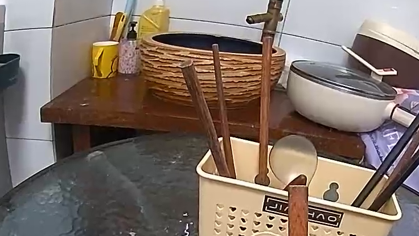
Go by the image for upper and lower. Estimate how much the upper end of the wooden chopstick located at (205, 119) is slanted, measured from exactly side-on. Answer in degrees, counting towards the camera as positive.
30

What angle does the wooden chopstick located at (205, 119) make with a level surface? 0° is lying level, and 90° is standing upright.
64 deg

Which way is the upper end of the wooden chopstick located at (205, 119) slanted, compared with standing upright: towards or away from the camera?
towards

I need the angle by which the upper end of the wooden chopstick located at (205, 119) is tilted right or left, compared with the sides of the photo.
left by 19 deg

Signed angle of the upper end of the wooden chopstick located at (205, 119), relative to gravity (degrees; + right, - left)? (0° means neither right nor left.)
-23

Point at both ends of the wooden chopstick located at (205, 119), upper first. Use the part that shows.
(186, 61) and (226, 177)

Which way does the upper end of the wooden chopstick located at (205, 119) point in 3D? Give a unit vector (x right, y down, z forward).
[-0.29, -0.82, -0.49]

